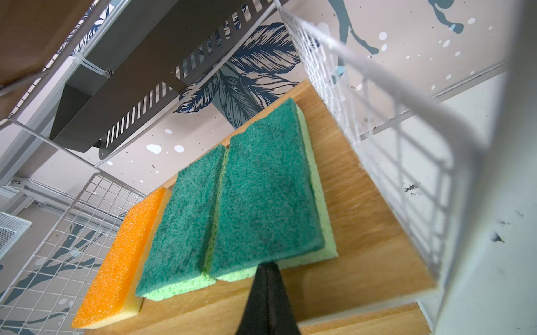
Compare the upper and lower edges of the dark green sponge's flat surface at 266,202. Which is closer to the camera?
Lower.
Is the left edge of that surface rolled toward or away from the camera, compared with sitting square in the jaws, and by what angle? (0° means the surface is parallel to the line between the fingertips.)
33° away.
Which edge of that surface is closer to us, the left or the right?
Right.
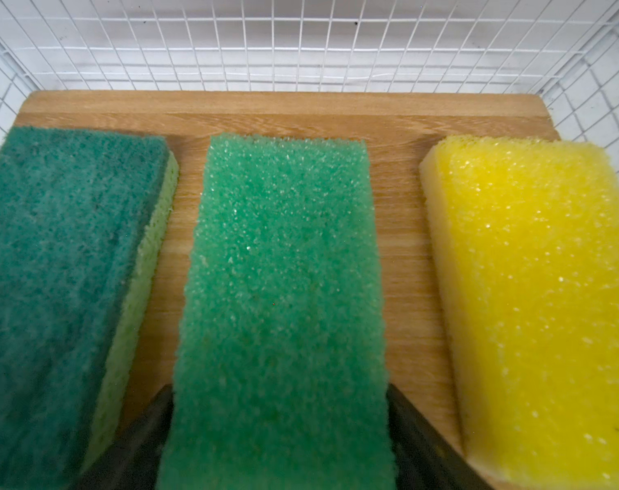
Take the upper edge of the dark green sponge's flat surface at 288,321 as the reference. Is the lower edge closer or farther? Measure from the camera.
Closer.
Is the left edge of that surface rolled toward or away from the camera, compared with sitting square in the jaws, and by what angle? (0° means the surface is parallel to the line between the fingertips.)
0°.
